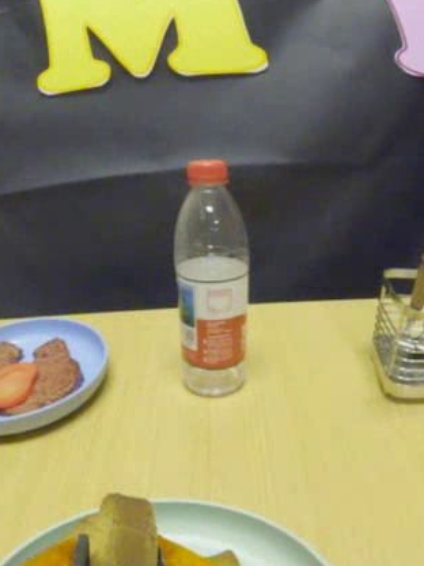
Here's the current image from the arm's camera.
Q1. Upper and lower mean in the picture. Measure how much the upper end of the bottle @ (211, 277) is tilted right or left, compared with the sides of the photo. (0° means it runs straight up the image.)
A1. 2 deg left

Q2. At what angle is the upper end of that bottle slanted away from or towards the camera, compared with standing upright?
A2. 5 deg away

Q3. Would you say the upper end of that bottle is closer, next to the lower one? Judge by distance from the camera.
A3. yes

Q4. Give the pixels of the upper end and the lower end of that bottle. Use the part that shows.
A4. (204, 160) and (212, 395)

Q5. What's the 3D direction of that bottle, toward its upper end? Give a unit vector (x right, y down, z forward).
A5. [-0.02, -0.97, -0.25]

